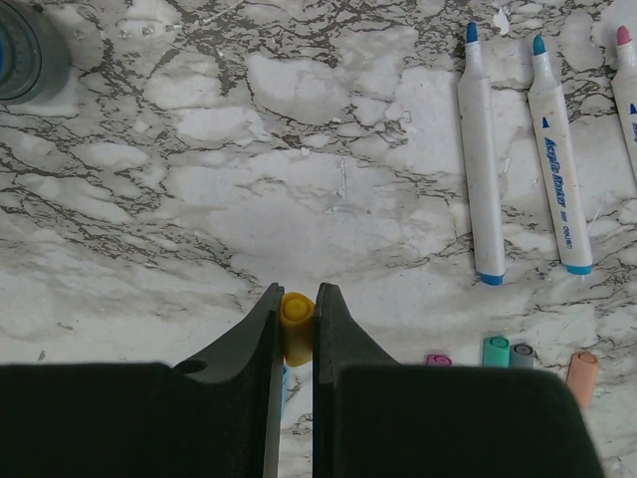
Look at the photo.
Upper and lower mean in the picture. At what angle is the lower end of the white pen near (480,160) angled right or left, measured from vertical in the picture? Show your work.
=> Ends: lower (491,285); upper (468,23)
Result: right by 5°
